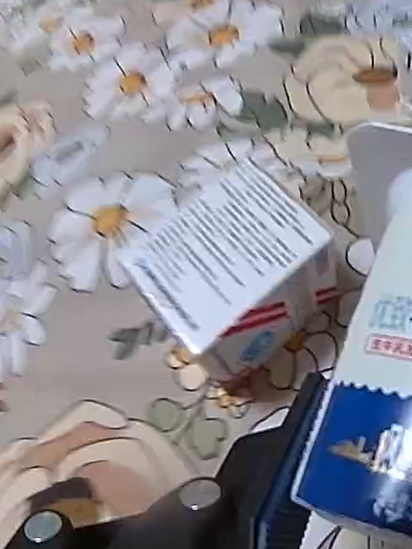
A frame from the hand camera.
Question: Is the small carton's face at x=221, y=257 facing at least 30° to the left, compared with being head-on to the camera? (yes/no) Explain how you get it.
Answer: Normal (right, down, forward): (-0.26, -0.47, -0.84)
Result: No.

